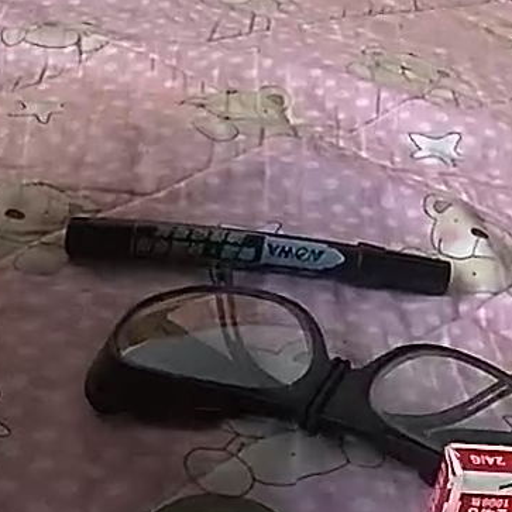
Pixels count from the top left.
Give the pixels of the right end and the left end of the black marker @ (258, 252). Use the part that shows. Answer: (452, 281) and (63, 237)
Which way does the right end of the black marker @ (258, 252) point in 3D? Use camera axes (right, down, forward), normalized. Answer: (0.99, 0.13, 0.06)
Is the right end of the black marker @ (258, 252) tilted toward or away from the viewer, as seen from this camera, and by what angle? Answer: 4 deg away
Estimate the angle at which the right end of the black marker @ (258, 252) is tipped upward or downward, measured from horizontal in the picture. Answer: 6 deg down
